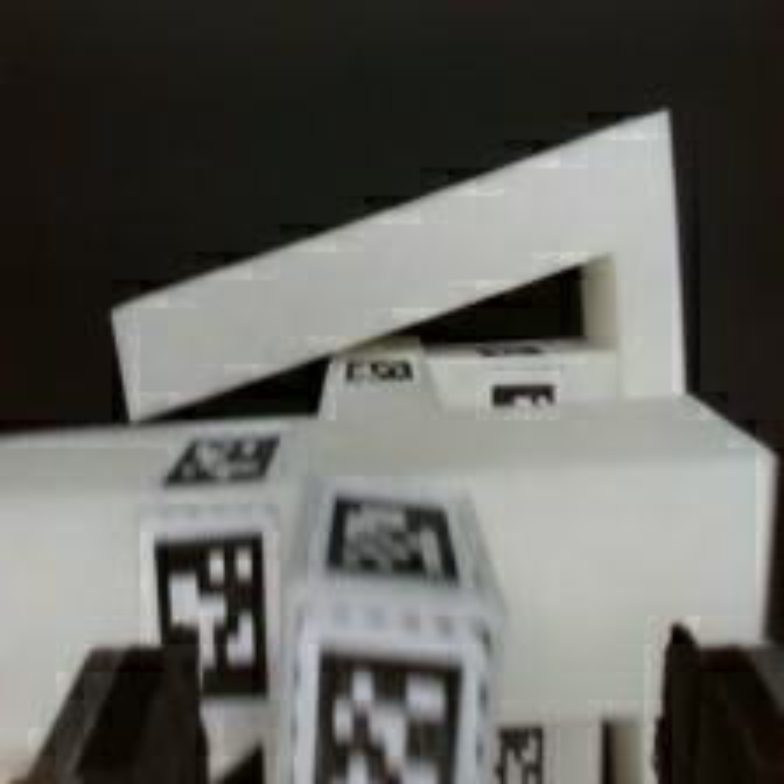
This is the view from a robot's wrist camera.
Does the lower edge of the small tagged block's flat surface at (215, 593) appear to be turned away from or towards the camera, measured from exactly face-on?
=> away
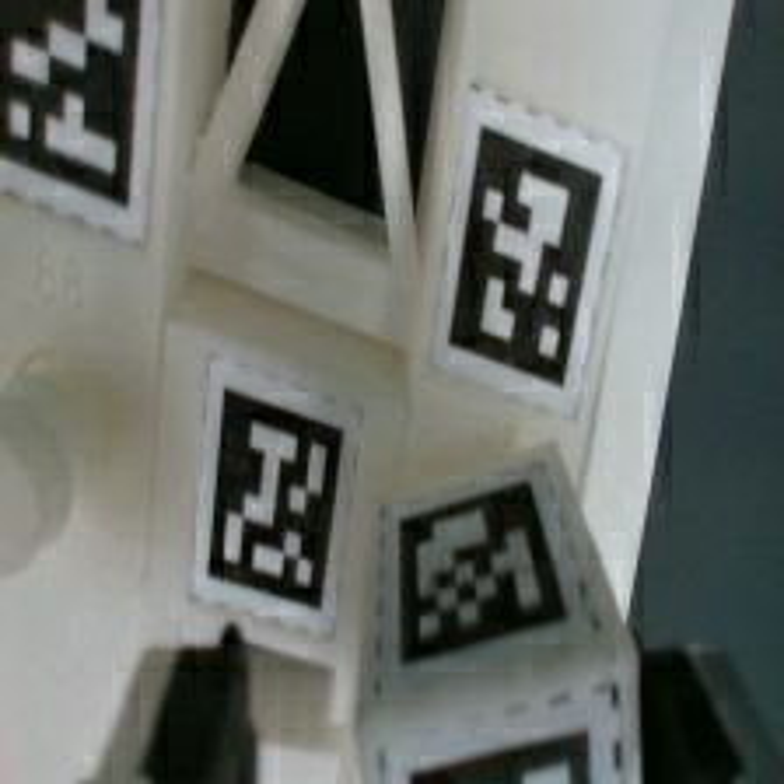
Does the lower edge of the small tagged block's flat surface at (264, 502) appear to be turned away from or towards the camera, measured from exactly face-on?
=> away
